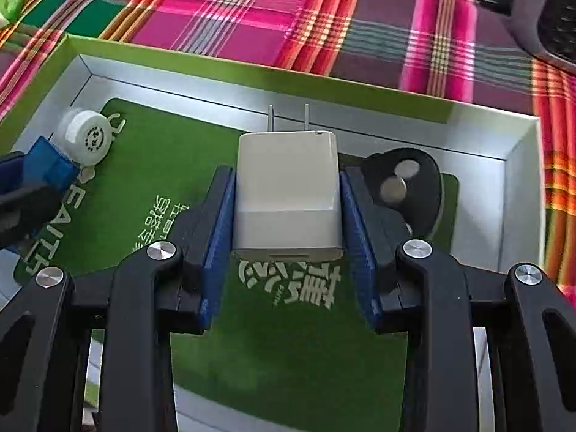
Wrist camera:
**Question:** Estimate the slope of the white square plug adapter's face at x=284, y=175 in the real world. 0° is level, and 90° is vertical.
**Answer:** 1 degree

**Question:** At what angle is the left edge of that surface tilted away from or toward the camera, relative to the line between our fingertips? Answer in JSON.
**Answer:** {"direction": "away", "degrees": 6}

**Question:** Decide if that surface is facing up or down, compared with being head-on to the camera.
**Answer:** Up

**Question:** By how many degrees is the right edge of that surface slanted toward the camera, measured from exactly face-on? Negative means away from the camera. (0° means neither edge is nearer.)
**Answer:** 6

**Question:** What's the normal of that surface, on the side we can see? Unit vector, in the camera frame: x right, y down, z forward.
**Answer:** (-0.09, -0.30, -0.95)

